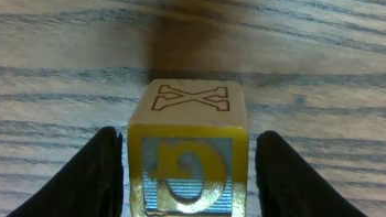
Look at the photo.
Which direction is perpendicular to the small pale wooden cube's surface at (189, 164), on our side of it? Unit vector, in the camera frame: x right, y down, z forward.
(0.00, 0.24, -0.97)
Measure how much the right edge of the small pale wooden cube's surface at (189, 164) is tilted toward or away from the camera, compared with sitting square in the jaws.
Away by 1 degree
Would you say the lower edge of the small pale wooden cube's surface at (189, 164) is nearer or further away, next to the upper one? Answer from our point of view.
Further away
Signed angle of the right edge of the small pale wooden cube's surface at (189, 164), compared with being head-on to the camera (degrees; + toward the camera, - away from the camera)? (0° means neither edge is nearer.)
0
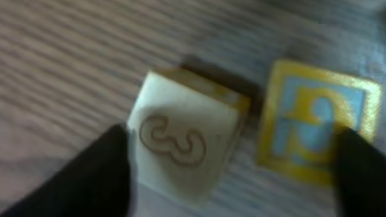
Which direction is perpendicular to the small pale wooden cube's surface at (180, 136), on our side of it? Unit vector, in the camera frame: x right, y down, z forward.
(-0.23, 0.12, -0.97)
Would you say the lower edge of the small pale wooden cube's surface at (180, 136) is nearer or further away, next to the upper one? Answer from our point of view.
Further away
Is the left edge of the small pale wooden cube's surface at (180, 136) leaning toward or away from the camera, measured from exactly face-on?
Away
